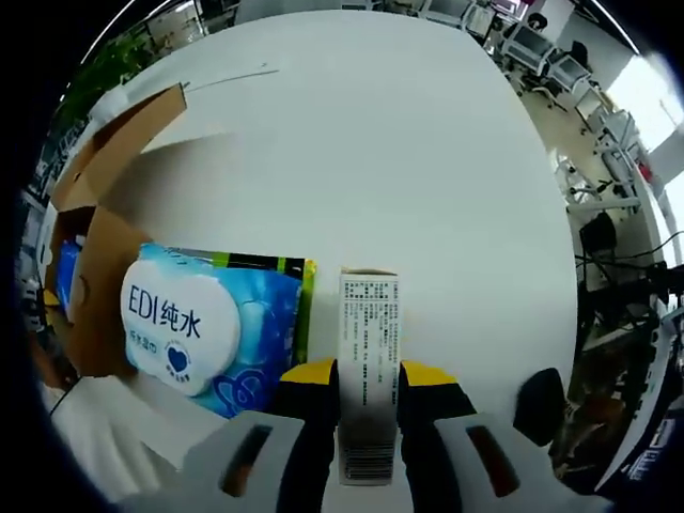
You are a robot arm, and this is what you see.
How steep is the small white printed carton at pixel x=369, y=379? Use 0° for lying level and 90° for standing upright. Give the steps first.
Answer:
Ends: upper x=368, y=269; lower x=369, y=486
Axis, lower to upper (right, down, forward): [0.00, -0.99, 0.15]
Up: [-0.03, -0.26, -0.96]
Result: 6 deg
